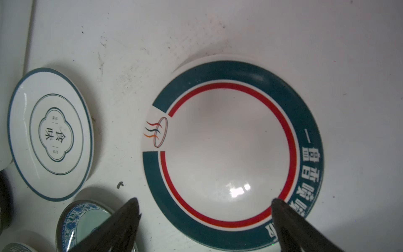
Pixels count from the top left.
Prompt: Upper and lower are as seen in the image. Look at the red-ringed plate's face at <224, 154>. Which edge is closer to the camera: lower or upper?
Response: The upper edge

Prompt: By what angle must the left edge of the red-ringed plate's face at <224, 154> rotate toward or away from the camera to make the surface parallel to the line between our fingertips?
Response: Turn it toward the camera by 15 degrees

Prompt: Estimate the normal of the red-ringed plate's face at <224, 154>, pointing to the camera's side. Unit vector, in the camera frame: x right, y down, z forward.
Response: x=-0.27, y=0.07, z=-0.96

